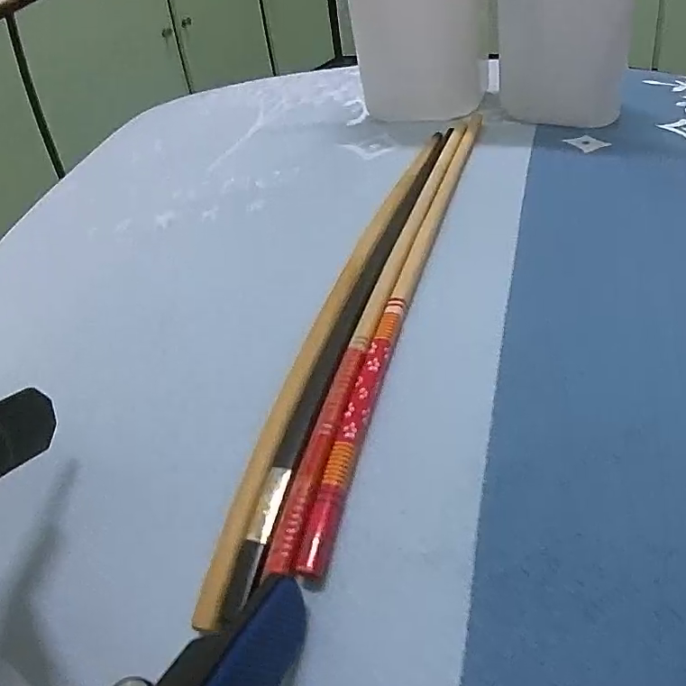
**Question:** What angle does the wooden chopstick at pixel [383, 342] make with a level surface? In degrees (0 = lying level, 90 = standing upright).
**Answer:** 1°

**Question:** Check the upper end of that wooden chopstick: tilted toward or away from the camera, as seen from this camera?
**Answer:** away from the camera

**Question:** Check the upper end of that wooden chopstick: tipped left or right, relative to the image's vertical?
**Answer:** right

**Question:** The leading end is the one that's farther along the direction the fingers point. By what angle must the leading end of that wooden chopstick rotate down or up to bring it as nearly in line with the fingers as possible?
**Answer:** turn it down by 39°

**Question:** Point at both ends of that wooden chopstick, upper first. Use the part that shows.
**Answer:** [481, 116] and [307, 576]

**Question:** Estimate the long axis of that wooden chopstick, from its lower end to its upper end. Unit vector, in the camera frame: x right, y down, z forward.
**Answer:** (0.31, -0.71, 0.63)

